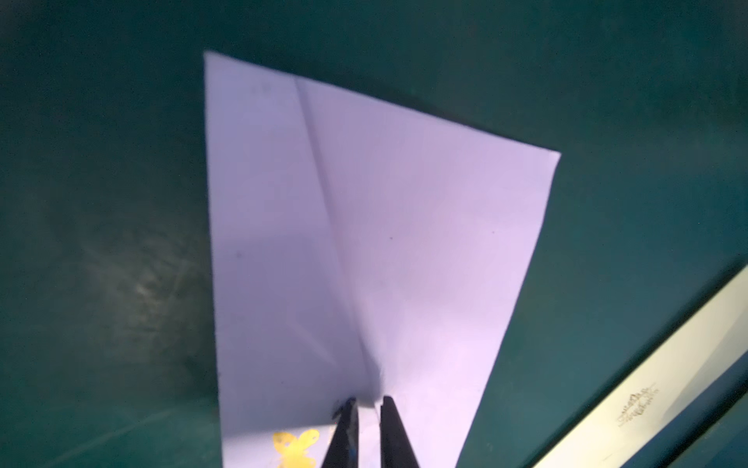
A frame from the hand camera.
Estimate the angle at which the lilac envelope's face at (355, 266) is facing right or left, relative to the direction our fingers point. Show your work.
Normal (right, down, forward): (0.30, 0.29, -0.91)
Fingers: (-0.01, -0.40, 0.92)
Result: Right by 17°.
